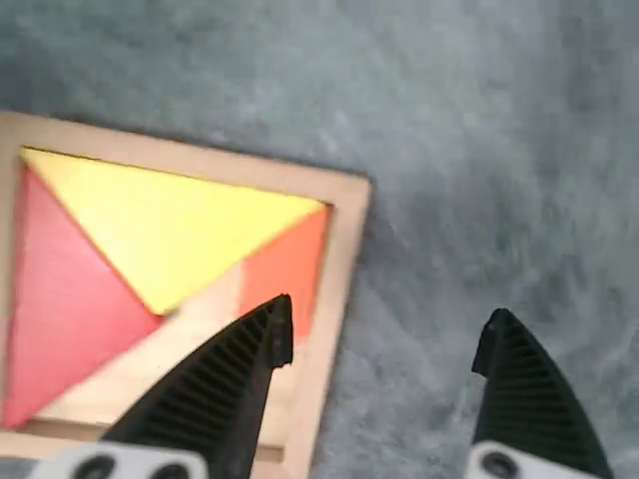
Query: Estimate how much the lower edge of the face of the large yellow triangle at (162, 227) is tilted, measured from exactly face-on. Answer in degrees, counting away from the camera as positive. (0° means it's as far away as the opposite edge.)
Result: 12
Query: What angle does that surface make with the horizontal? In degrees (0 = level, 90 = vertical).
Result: 1 degree
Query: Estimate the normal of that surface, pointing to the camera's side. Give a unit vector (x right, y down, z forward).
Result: x=0.03, y=0.23, z=-0.97
